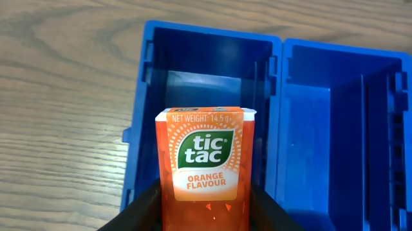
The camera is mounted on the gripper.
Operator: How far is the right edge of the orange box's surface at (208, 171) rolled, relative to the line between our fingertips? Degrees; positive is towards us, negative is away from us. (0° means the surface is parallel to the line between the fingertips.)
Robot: -3
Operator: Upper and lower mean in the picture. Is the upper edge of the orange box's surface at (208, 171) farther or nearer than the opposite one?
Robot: Nearer
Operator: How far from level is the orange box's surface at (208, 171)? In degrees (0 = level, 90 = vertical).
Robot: 13 degrees
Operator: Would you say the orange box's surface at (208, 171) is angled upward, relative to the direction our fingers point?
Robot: Yes
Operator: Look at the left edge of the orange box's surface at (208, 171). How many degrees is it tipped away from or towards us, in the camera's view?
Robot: Towards by 1 degree
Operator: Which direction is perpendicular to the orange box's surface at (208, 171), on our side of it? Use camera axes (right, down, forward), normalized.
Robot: (0.01, 0.08, -1.00)
